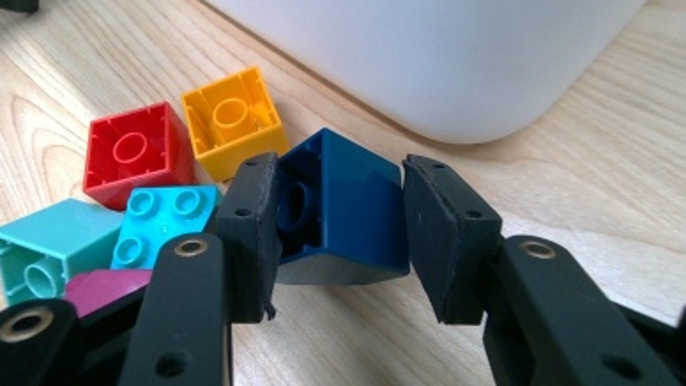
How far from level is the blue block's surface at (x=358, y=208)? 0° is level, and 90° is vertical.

46 deg.

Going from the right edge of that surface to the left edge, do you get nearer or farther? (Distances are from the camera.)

Nearer.

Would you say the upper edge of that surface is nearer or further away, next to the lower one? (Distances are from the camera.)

Further away.

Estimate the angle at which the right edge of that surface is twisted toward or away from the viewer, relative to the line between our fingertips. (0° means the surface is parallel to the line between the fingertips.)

Away from the viewer by 37 deg.

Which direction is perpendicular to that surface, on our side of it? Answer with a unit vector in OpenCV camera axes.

(0.67, -0.35, -0.66)

